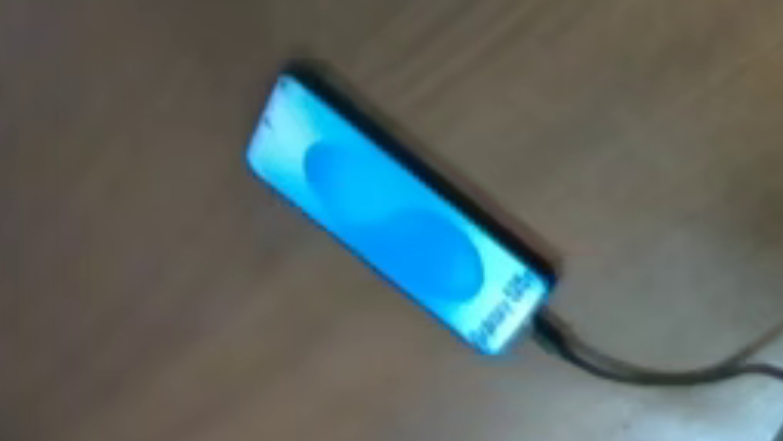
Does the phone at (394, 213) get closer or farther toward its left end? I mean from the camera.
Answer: Farther.
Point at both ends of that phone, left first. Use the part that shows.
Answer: (255, 92) and (524, 326)
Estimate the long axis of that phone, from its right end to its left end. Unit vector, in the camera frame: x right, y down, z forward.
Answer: x=-0.71, y=-0.69, z=0.15
